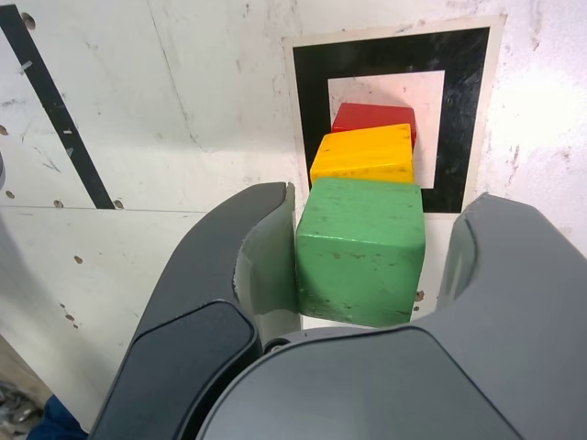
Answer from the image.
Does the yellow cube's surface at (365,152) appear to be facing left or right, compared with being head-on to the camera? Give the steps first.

Normal (right, down, forward): (-0.20, -0.80, -0.56)
Result: left

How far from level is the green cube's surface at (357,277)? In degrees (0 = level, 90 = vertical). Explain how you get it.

Normal (right, down, forward): (-0.24, 0.46, -0.86)
Up: (-0.23, 0.57, -0.79)
Result: 7 degrees

